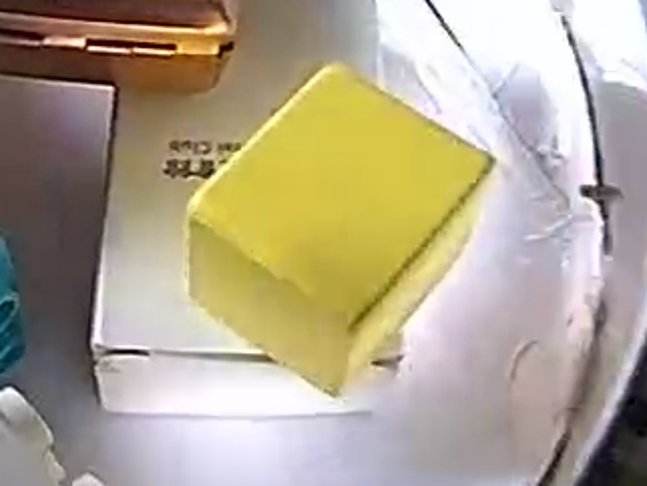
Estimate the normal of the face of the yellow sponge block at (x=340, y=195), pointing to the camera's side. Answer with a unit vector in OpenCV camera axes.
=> (0.08, -0.38, -0.92)
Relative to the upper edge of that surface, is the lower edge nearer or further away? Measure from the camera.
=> nearer
